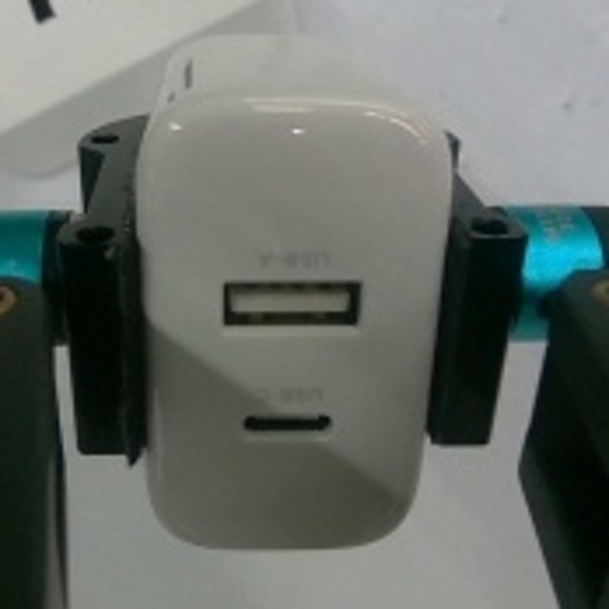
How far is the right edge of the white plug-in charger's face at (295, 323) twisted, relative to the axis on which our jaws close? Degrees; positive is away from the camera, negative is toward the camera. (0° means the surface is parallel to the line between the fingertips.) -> -1
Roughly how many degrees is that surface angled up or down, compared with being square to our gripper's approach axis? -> 1° down
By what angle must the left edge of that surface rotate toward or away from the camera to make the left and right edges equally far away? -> turn it 6° away from the camera
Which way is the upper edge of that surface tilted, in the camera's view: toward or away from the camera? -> toward the camera
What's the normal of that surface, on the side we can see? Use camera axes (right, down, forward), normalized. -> x=0.11, y=0.42, z=-0.90
